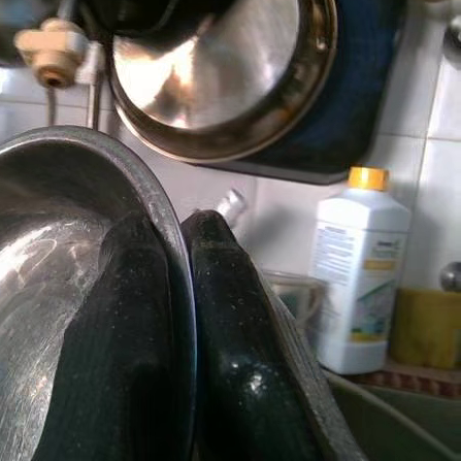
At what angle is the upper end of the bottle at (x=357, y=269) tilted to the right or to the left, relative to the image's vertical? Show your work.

Ends: upper (x=364, y=167); lower (x=349, y=375)
Result: right by 4 deg

